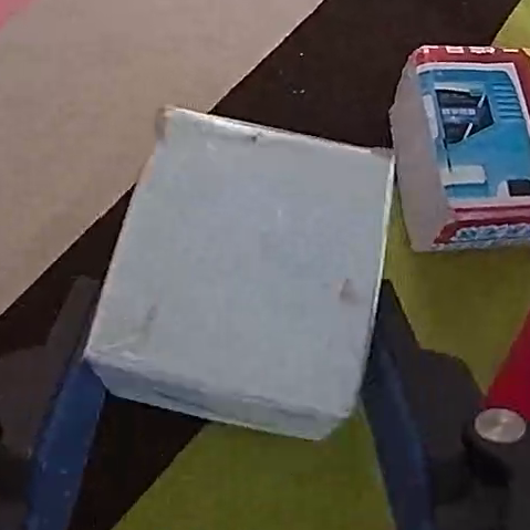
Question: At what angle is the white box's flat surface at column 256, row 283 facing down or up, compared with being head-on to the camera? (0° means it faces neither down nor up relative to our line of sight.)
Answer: 13° up

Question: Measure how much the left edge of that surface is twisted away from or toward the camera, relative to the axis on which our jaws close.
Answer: 3° toward

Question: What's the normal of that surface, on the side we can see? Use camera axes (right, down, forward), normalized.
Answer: [0.11, -0.25, -0.96]

